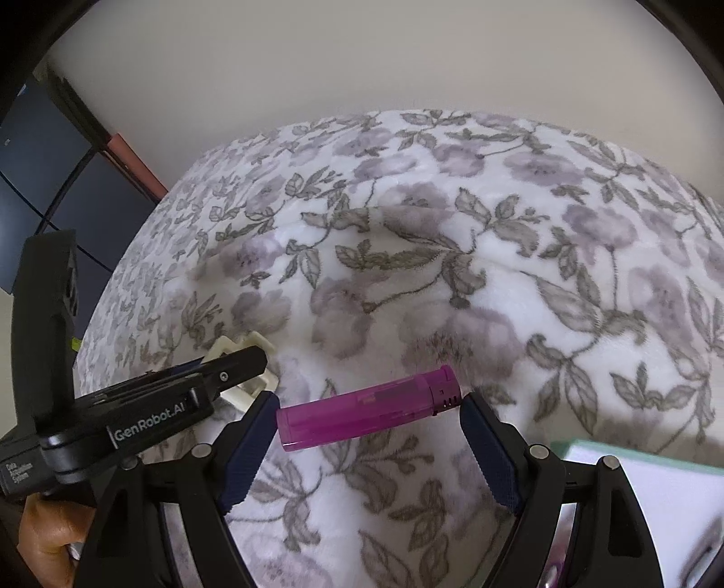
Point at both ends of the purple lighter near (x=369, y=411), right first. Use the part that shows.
(x=458, y=382) and (x=278, y=433)
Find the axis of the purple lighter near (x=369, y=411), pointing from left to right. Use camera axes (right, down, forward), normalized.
x=0.96, y=-0.24, z=0.13
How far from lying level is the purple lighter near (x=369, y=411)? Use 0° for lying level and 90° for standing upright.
18°
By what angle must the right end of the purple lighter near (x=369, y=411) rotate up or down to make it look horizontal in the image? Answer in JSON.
{"turn": "down", "degrees": 16}
